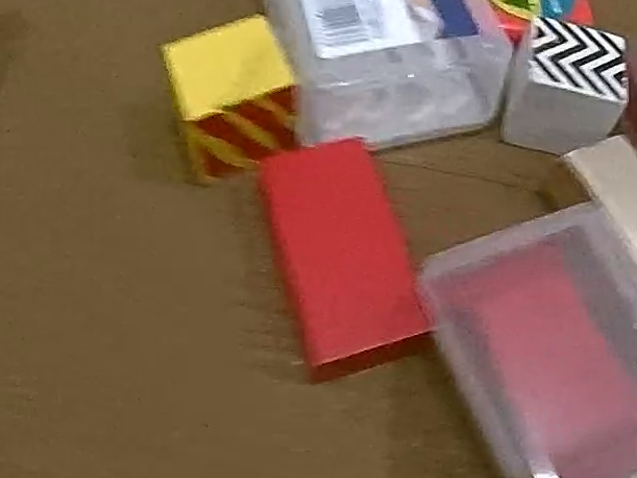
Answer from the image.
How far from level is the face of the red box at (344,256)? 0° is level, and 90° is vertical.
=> 0°
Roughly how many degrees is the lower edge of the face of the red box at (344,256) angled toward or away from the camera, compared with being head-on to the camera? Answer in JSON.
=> {"direction": "toward", "degrees": 28}
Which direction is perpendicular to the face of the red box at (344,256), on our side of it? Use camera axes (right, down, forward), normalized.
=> [-0.03, -0.49, -0.87]
